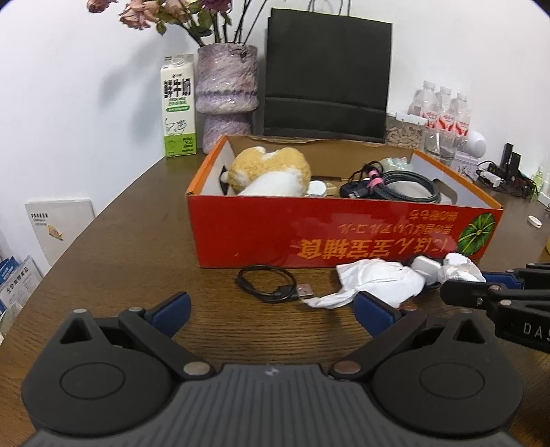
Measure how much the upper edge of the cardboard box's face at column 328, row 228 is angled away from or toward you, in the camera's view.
Toward by 35°.
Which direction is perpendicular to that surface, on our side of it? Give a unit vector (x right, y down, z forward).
x=0.05, y=0.55, z=-0.83
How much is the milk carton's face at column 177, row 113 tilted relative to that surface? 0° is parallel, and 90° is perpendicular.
12°.
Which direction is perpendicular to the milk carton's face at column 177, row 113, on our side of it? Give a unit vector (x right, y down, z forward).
x=0.25, y=0.49, z=-0.84
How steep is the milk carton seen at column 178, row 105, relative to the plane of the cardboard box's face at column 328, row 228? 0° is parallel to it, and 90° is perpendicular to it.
4°.
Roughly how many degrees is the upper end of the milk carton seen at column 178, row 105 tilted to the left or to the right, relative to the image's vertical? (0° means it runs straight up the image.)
Left by 3°.
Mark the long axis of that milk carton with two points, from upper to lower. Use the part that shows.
column 176, row 55 and column 181, row 155
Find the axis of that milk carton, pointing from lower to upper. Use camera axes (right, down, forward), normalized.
x=0.02, y=-0.87, z=-0.49
